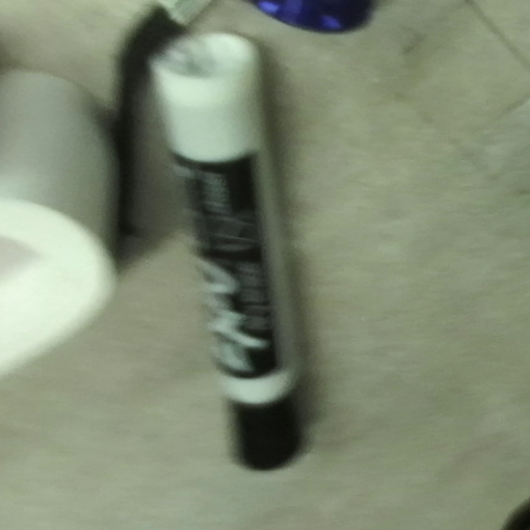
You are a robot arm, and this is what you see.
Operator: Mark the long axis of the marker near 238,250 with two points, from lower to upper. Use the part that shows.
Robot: 277,467 and 199,34
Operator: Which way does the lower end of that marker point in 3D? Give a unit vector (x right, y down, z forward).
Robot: [0.12, 0.73, 0.67]
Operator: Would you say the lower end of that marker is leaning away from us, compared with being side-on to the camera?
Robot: yes
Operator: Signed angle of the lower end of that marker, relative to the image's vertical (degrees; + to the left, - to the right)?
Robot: -10
